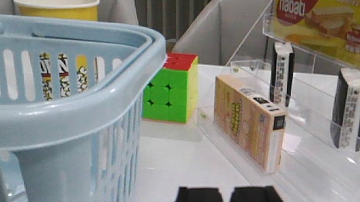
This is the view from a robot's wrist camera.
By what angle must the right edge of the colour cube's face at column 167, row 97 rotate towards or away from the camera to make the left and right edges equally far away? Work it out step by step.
Normal (right, down, forward): [-0.21, 0.39, -0.90]
Result: Turn it 15 degrees away from the camera.

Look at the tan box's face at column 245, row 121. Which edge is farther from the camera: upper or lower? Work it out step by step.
Normal (right, down, forward): [-0.94, 0.11, -0.34]
Result: Lower.

